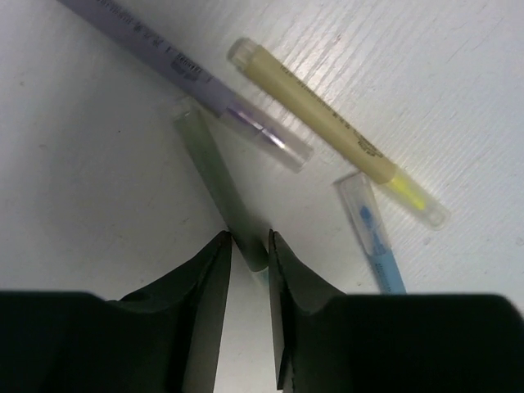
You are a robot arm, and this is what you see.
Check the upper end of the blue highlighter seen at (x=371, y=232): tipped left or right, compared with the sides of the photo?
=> left
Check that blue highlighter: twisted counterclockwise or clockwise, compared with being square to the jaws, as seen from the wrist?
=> counterclockwise
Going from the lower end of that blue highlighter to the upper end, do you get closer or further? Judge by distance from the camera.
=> closer
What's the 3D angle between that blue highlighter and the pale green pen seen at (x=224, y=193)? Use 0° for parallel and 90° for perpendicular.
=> 6 deg
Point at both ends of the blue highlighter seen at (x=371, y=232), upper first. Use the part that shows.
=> (x=348, y=174) and (x=396, y=295)
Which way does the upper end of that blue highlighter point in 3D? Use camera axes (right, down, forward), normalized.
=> x=-0.43, y=-0.85, z=-0.30
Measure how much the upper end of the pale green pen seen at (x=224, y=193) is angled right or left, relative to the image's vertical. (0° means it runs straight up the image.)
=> 27 deg left
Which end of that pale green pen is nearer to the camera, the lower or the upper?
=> the upper end
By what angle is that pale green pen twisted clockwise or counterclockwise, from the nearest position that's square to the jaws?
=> 25 deg counterclockwise
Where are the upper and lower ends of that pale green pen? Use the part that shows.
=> (x=183, y=113) and (x=263, y=270)
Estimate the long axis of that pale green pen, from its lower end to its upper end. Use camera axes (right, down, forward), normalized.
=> x=-0.38, y=-0.84, z=-0.39
